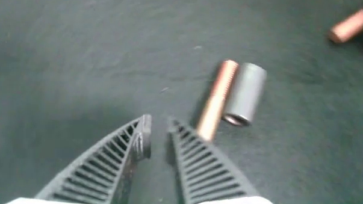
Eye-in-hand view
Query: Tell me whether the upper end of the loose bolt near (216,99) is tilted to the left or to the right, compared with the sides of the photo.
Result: to the right
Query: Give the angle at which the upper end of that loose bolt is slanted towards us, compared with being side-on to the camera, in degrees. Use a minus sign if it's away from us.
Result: -27
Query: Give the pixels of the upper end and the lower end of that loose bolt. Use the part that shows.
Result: (230,59) and (203,138)
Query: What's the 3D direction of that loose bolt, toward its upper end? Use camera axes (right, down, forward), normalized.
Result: [0.34, -0.85, 0.40]
